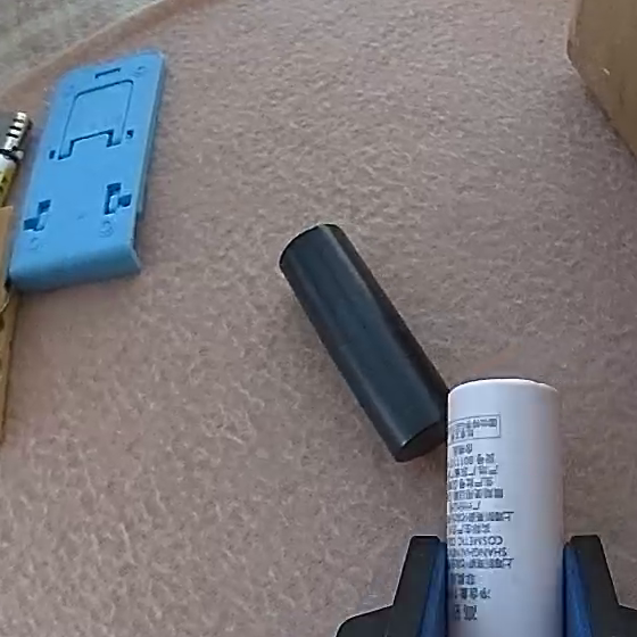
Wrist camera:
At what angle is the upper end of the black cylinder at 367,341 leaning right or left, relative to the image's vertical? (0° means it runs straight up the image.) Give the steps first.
Ends: upper 303,231; lower 432,450
Result: left by 31°
